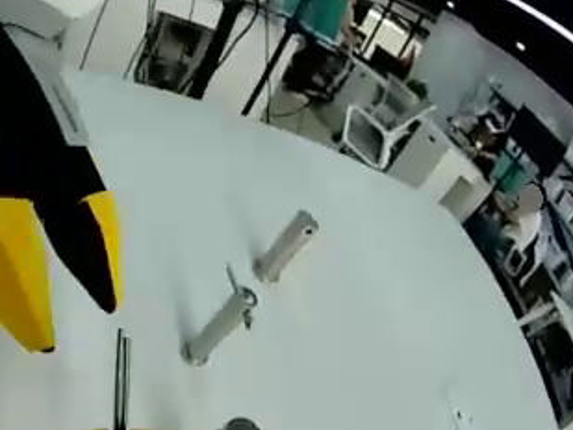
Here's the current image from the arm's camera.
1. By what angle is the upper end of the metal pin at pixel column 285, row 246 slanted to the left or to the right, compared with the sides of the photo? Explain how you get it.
Ends: upper column 310, row 215; lower column 260, row 278
Result: 38 degrees right
